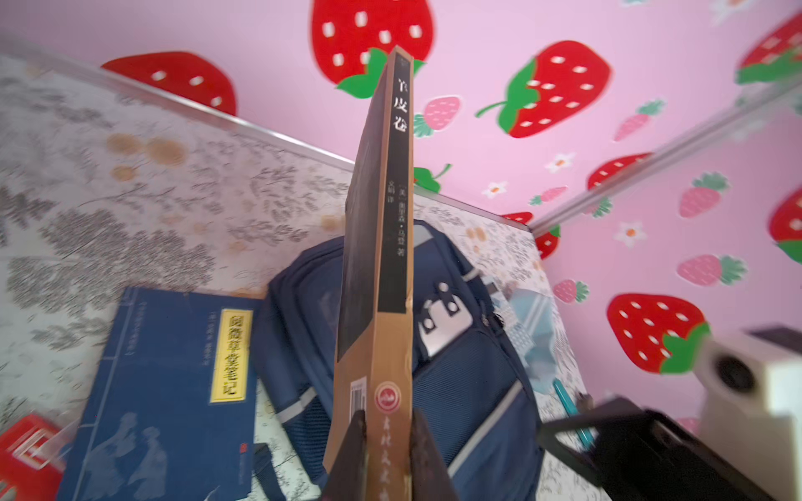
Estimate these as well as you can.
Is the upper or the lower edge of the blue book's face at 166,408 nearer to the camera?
lower
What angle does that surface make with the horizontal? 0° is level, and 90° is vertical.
10°
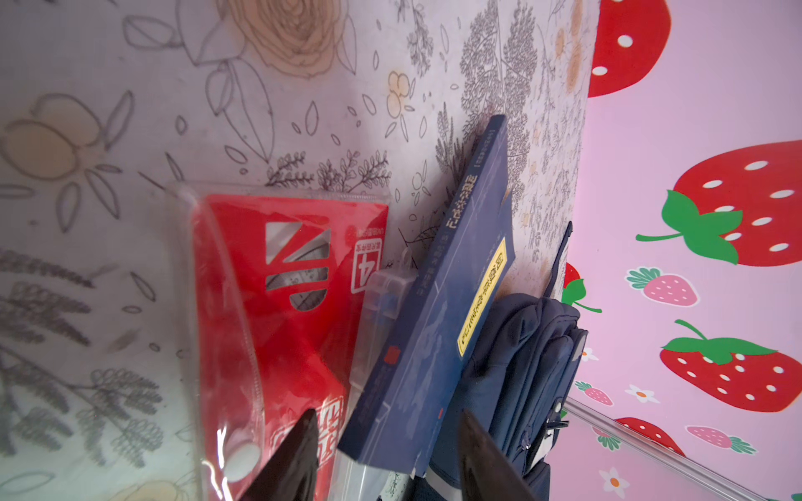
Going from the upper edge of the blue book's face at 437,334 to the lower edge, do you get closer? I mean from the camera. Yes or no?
no
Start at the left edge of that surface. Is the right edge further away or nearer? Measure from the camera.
further away
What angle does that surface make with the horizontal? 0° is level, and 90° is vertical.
10°
